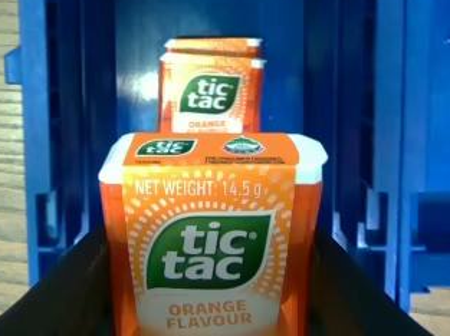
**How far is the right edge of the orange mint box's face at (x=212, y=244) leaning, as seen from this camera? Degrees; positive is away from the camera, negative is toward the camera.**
0

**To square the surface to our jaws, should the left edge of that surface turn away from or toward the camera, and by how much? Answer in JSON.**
{"turn": "away", "degrees": 3}

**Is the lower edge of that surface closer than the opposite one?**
nope

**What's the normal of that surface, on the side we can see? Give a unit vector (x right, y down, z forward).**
(0.03, 0.40, -0.91)

